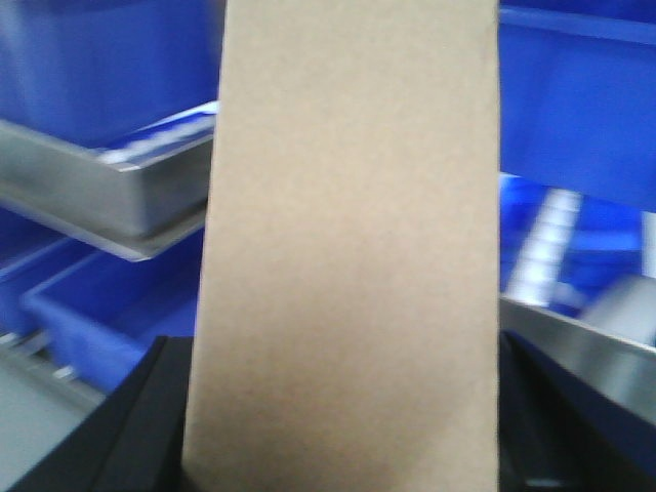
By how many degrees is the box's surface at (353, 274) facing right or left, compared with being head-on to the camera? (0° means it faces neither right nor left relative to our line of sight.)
Right by 5°
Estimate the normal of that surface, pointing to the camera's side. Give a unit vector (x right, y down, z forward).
(0.03, -0.05, -1.00)
